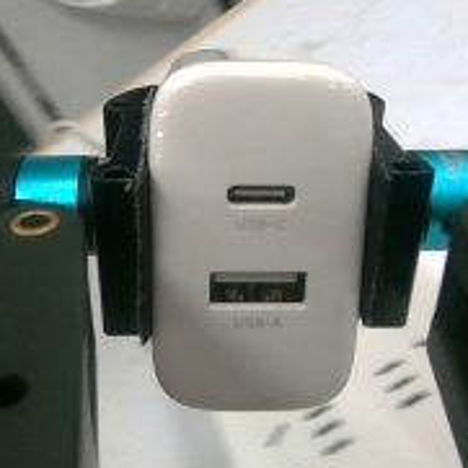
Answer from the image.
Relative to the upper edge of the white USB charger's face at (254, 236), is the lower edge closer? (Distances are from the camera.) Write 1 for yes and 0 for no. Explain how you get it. Normal (right, down, forward): [0.04, 0.33, -0.94]
Result: 0
